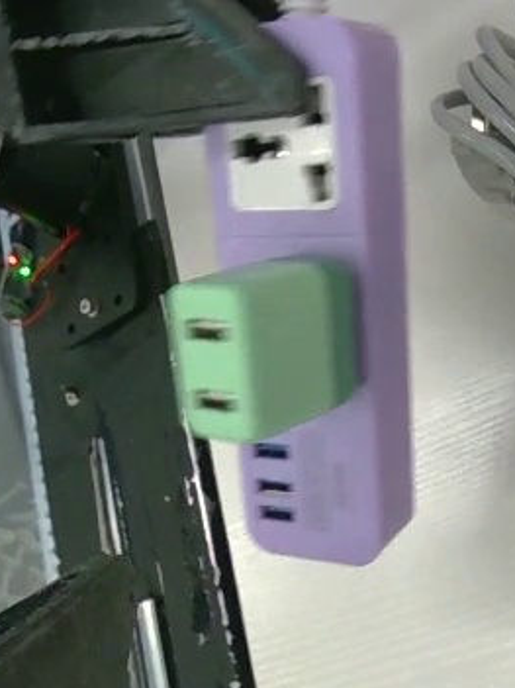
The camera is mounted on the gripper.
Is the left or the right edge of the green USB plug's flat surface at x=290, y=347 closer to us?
The left edge
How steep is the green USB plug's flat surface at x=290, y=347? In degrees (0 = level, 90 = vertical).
85 deg
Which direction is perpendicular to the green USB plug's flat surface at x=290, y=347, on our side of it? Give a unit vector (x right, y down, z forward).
[0.71, 0.03, -0.70]
